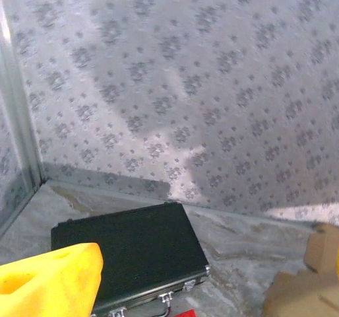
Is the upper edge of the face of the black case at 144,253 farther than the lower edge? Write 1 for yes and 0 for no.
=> 1
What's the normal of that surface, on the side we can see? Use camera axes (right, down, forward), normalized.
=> [0.13, -0.75, -0.65]
